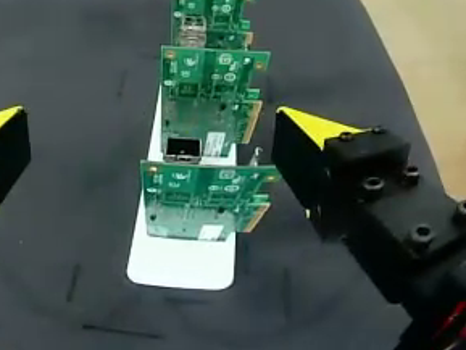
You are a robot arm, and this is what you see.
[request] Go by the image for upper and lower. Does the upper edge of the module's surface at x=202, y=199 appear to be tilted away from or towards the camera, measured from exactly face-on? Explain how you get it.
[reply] Normal (right, down, forward): [0.01, 0.89, -0.45]
Result: towards the camera
